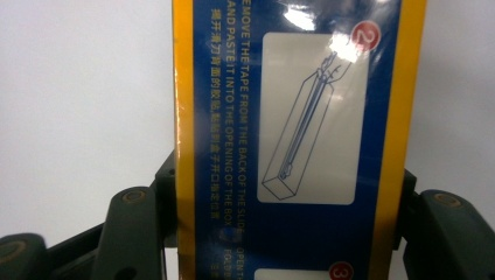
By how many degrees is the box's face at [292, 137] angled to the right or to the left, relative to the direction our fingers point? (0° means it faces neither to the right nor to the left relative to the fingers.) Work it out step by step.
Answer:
Normal (right, down, forward): x=-0.04, y=0.17, z=-0.98
Fingers: x=-0.01, y=-0.31, z=0.95
Result: 3 degrees left
